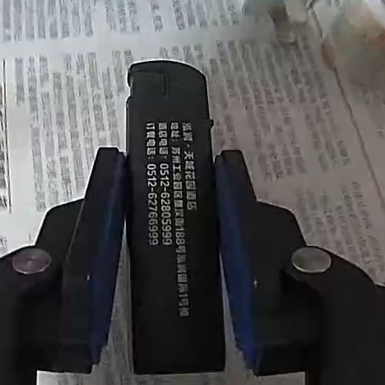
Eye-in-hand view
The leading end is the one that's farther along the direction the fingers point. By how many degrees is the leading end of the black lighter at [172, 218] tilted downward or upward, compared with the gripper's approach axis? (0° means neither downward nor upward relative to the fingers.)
upward by 38°
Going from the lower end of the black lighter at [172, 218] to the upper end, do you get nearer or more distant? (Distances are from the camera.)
more distant
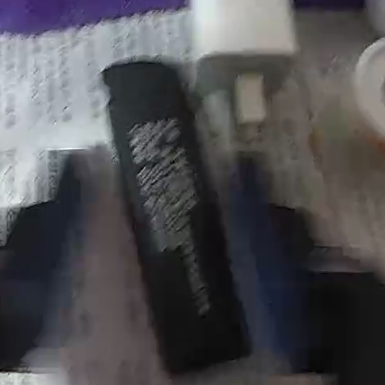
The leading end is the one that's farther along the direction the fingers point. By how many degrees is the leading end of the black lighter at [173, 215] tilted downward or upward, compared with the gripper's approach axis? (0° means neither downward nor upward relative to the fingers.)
upward by 40°
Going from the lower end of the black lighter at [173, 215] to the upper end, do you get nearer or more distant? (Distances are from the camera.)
more distant
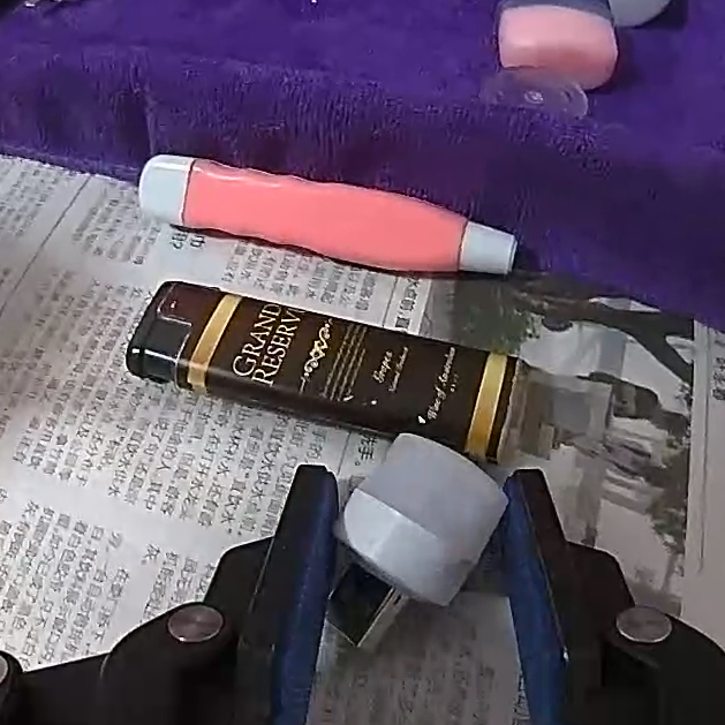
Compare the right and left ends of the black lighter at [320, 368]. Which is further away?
the left end
